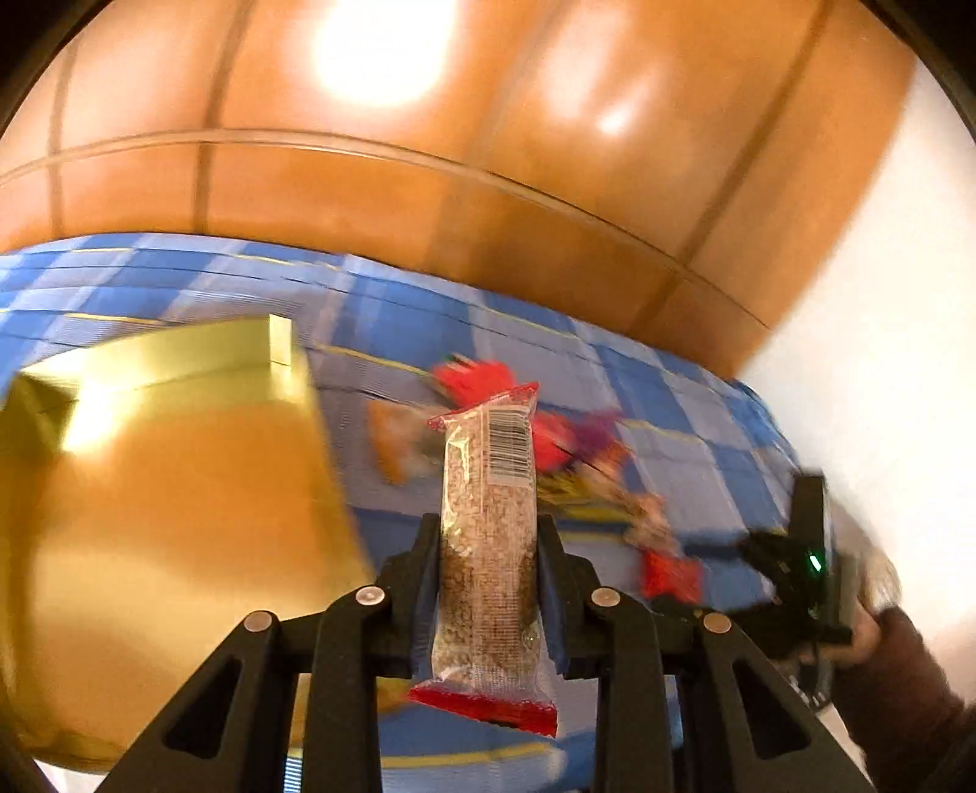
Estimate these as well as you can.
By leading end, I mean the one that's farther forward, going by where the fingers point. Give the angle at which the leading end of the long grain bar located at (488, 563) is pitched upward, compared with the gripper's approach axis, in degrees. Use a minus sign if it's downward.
46

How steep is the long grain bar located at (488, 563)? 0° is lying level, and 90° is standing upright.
14 deg

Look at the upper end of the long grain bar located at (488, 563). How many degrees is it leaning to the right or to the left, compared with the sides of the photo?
right by 1 deg

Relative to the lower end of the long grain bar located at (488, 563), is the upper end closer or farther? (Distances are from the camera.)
farther

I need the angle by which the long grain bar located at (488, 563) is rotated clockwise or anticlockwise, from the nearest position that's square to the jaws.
clockwise by 1 deg

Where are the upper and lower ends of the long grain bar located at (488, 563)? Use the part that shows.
(490, 383) and (484, 739)

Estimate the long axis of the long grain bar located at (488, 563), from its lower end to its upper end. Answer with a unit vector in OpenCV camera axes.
x=0.01, y=-0.84, z=0.54

